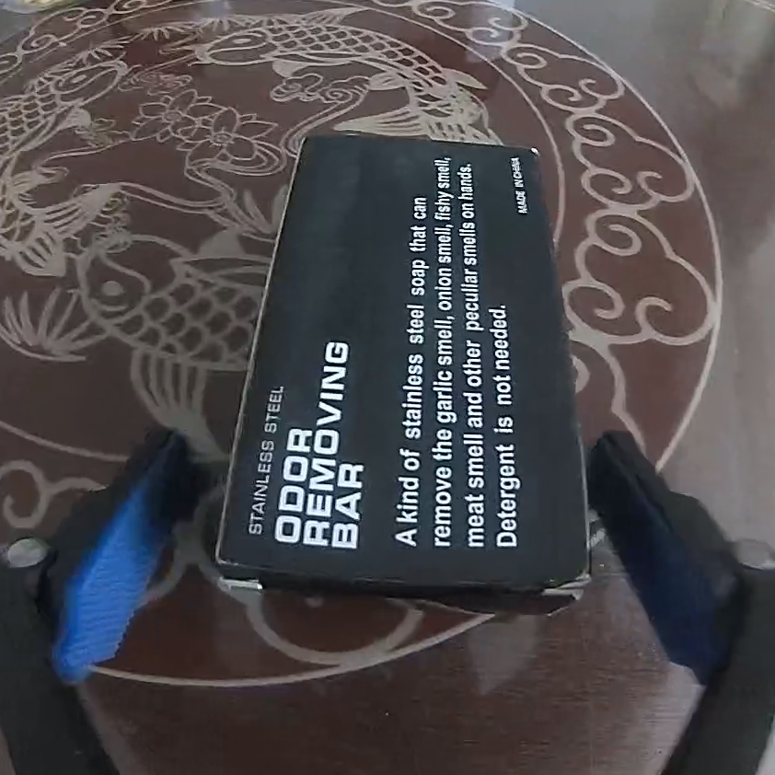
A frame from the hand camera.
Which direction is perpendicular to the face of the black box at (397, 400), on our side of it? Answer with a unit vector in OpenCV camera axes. (0.03, -0.47, -0.88)
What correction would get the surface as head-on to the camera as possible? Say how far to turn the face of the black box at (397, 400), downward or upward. turn it 26 degrees downward
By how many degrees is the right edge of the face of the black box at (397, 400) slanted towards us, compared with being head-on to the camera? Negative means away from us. -3
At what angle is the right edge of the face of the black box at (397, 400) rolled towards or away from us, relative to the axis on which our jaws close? 1 degree away from us
